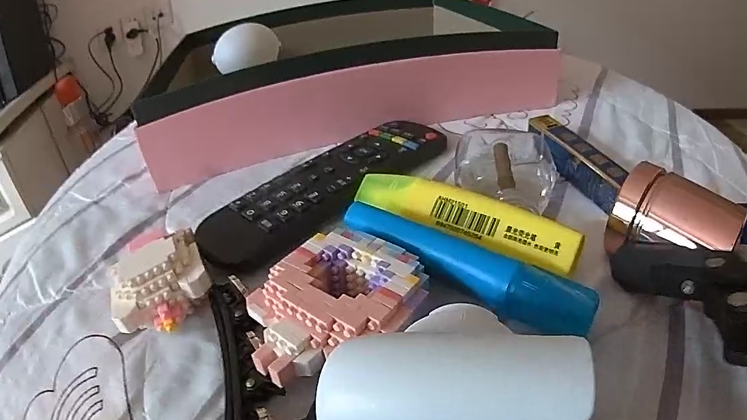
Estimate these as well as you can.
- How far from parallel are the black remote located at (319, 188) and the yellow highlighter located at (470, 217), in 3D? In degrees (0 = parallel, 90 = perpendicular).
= 90 degrees
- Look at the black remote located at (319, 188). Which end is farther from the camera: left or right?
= right
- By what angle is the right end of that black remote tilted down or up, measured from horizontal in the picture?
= up by 32 degrees
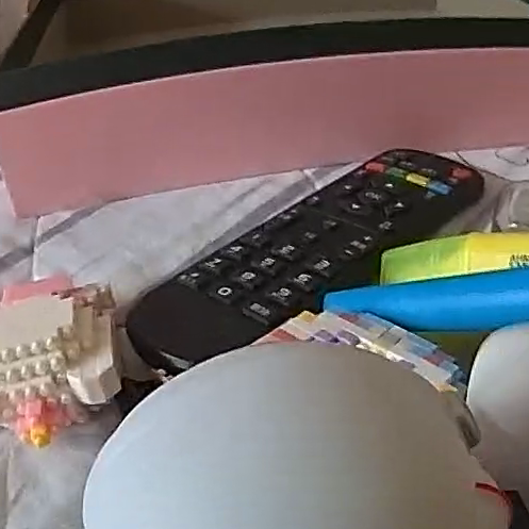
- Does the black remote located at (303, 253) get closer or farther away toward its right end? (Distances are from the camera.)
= farther away
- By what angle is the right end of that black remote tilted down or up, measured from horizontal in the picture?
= up by 31 degrees
